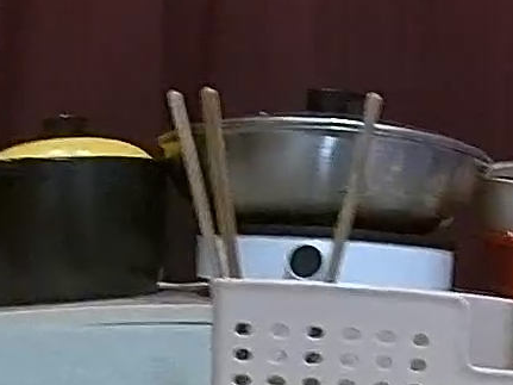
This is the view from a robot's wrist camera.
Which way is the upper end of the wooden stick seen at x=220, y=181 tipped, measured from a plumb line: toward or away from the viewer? toward the viewer
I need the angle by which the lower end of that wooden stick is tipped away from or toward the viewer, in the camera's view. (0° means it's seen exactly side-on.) 8° away from the viewer
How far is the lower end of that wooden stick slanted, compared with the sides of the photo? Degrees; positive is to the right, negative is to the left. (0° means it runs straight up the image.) 7
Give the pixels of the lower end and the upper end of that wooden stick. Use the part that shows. x=233, y=277 and x=208, y=87
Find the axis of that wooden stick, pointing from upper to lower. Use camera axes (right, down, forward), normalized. (0.11, 0.98, 0.15)
